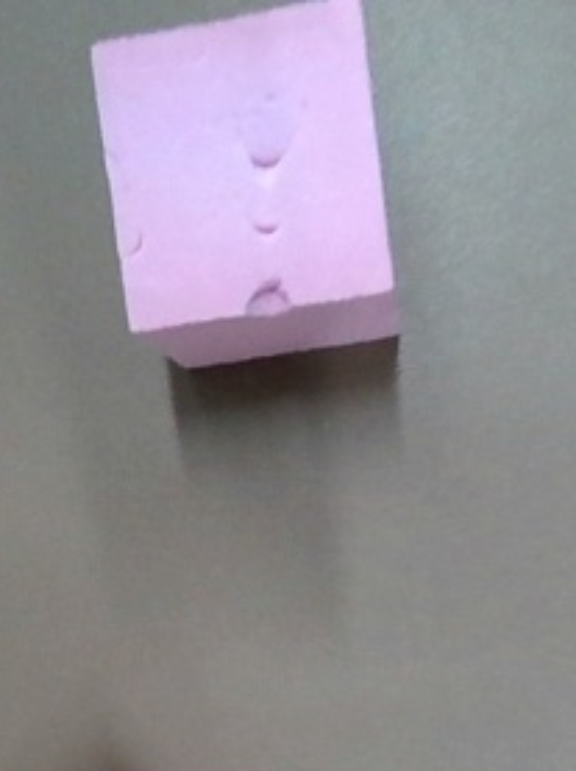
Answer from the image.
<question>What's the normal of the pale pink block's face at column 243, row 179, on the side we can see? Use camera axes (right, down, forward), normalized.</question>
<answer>x=-0.10, y=-0.09, z=-0.99</answer>
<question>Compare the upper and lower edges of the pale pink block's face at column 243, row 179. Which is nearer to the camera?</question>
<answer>Lower</answer>
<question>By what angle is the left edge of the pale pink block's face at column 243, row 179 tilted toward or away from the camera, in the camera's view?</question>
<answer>8° away</answer>
